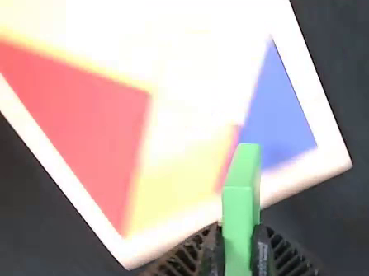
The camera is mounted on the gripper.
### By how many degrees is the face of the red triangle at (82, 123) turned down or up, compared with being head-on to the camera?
Down by 16°

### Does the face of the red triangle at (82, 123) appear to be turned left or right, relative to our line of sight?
Left

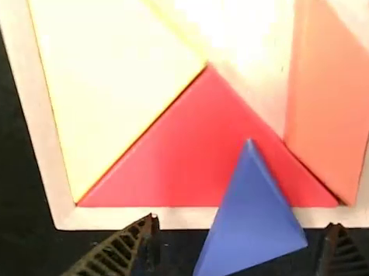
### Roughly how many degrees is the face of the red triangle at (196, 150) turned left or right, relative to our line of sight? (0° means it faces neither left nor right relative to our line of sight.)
Left by 3°

